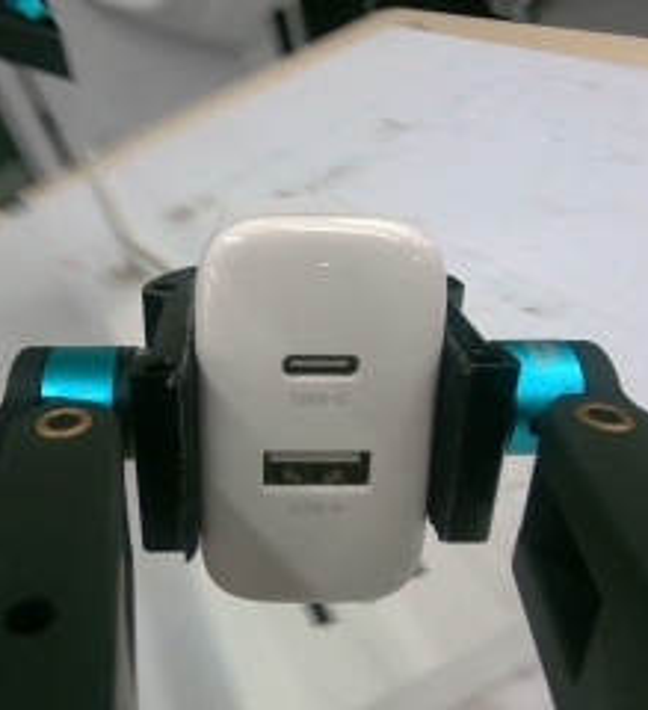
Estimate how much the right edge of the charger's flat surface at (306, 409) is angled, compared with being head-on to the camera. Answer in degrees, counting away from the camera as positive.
3
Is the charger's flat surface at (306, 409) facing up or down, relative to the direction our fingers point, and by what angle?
5 degrees up
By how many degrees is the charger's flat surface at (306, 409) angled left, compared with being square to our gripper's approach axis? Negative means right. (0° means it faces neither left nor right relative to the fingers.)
2
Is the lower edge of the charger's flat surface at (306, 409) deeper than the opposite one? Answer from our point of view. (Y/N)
Y
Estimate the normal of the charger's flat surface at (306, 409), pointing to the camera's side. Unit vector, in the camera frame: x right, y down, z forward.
x=0.08, y=0.23, z=-0.97
